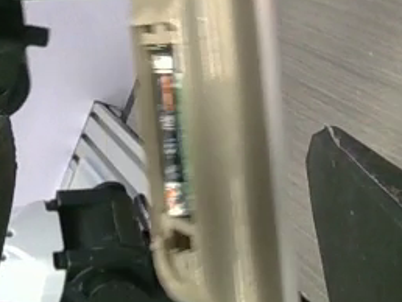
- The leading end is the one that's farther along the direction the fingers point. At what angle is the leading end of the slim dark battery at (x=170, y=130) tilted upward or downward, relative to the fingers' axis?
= 43 degrees up
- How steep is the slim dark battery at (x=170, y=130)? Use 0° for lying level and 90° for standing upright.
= 20 degrees
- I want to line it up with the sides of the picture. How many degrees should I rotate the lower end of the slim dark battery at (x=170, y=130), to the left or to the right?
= Turn it 4 degrees left
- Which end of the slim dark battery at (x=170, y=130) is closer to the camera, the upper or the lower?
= Upper
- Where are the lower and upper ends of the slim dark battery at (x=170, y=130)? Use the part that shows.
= (x=177, y=218) and (x=164, y=45)
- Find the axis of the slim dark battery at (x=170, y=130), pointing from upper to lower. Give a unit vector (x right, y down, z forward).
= (0.07, 0.98, 0.19)
